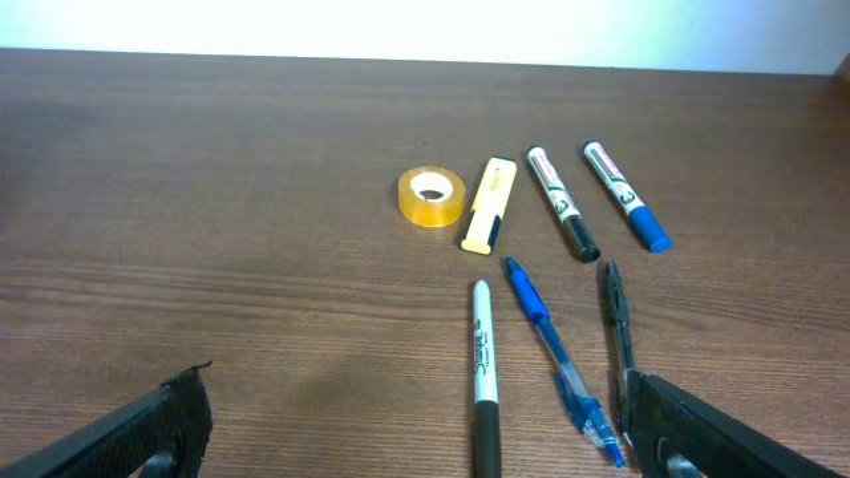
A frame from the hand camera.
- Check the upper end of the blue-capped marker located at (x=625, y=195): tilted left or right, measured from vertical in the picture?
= Left.
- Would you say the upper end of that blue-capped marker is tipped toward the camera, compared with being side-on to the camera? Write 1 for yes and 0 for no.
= 0
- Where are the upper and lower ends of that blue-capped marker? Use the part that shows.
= (x=586, y=142) and (x=665, y=250)
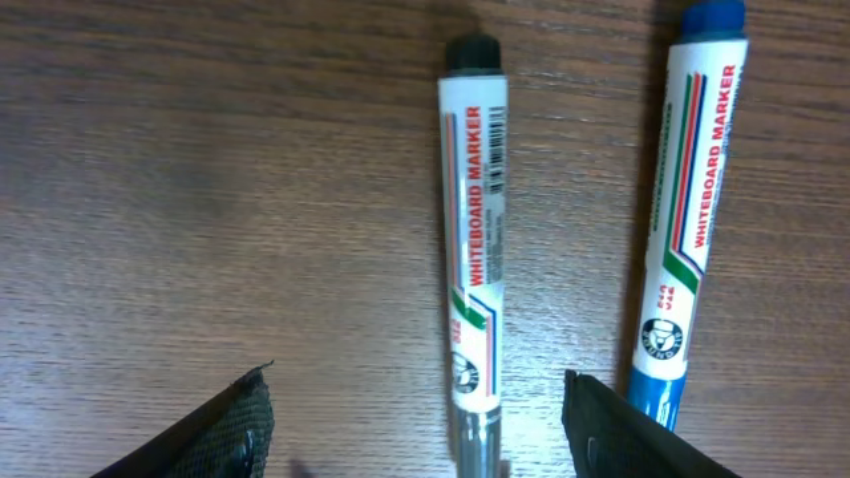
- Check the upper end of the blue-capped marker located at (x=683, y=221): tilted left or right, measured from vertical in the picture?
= Right.
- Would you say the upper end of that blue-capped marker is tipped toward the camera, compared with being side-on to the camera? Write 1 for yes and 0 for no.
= 1
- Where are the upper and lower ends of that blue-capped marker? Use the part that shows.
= (x=719, y=0) and (x=649, y=422)
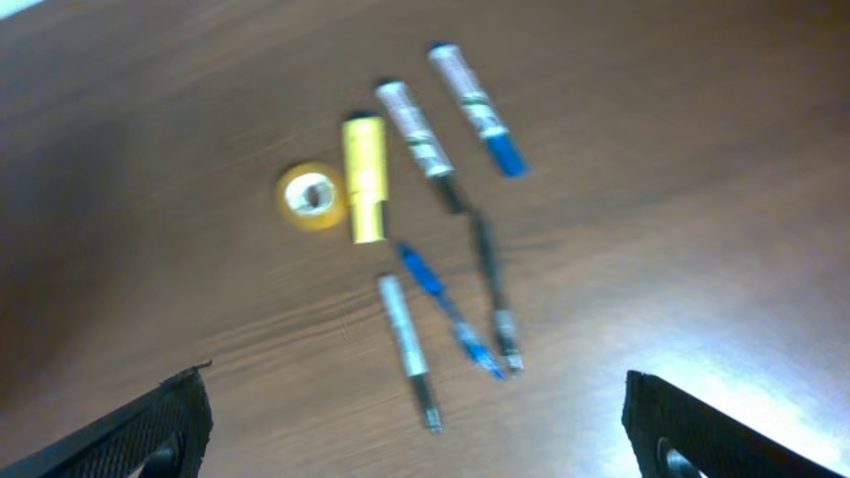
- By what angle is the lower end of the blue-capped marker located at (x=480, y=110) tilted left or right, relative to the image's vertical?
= 32° right.
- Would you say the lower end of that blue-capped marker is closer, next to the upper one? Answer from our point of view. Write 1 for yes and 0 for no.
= 1
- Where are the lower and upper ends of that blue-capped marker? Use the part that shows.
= (x=520, y=176) and (x=437, y=41)
